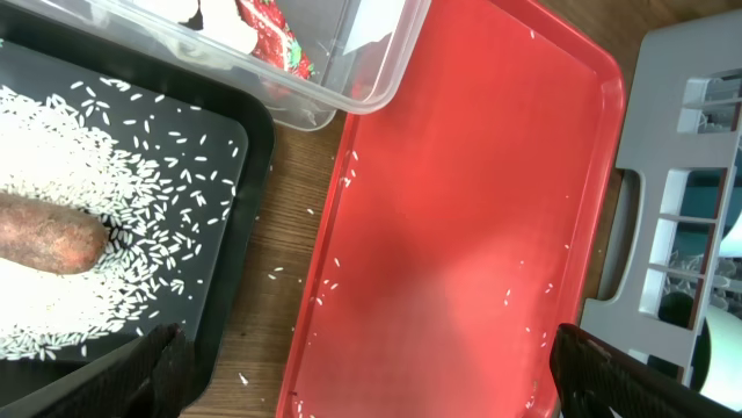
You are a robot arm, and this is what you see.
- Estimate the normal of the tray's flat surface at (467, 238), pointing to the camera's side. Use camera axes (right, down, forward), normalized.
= (0.43, 0.09, -0.90)
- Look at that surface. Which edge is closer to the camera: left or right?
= Left
